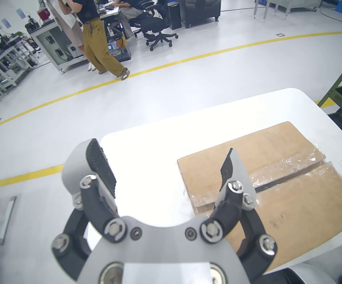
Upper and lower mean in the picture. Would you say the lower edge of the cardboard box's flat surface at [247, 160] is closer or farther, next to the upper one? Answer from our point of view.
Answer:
Closer
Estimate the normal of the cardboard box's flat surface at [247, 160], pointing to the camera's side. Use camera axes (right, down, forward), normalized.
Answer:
[-0.20, -0.56, -0.80]
